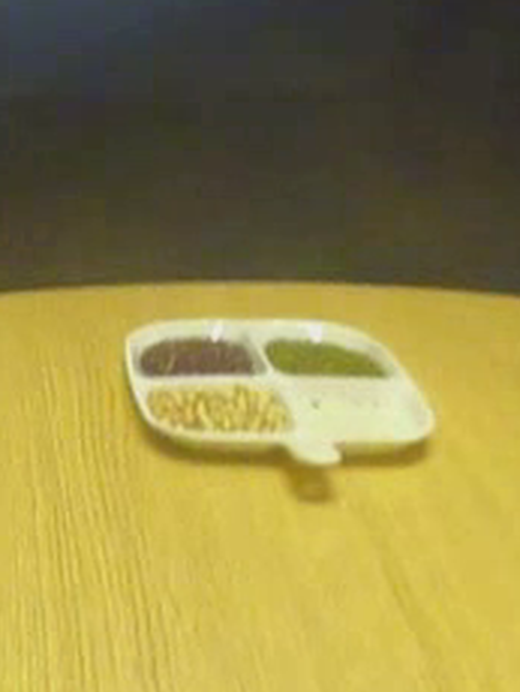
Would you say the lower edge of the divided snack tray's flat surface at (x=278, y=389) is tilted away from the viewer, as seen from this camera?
No.

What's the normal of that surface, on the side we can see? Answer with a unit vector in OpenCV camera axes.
[0.01, -0.90, -0.43]

